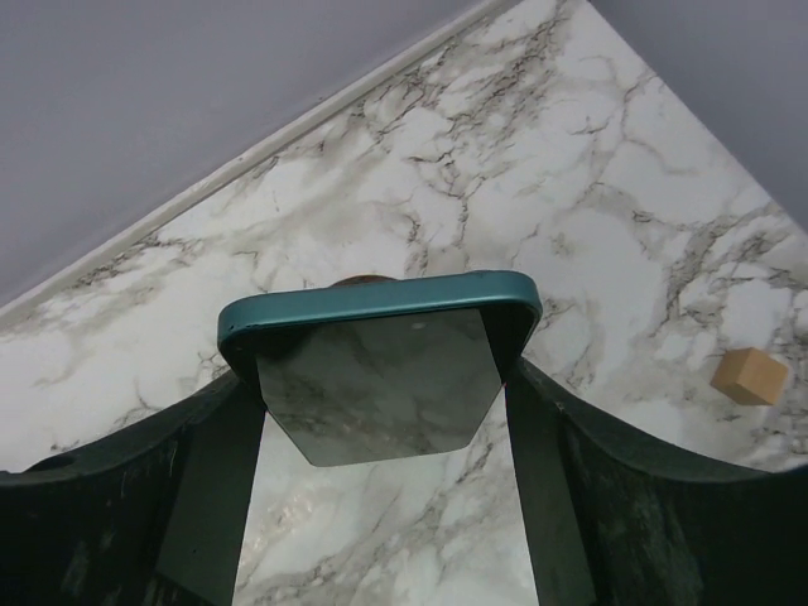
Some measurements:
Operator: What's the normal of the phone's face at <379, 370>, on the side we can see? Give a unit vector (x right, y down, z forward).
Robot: [0.09, 0.87, -0.48]
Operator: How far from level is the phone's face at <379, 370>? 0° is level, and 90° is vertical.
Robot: 74°
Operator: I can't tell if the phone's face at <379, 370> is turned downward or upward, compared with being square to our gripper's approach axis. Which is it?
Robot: down
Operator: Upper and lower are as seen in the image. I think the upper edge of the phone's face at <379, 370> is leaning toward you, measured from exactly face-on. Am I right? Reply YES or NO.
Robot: YES
